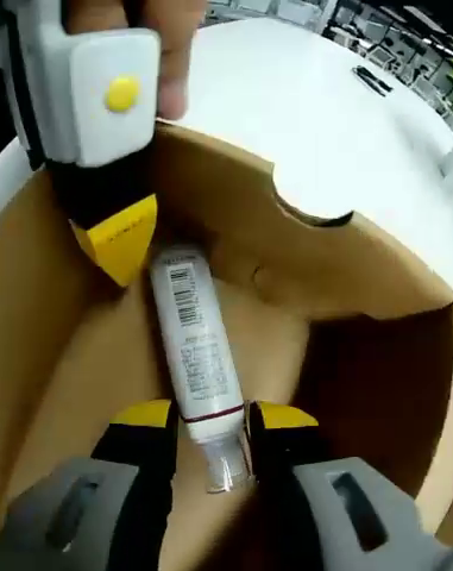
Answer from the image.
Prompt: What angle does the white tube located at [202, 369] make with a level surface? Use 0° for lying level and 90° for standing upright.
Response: 1 degree

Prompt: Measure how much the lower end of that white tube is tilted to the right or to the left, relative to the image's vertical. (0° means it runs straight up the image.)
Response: 14 degrees right

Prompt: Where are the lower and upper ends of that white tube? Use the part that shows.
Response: [234, 489] and [173, 247]

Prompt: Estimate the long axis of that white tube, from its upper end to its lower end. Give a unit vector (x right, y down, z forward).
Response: [0.27, 0.92, -0.30]

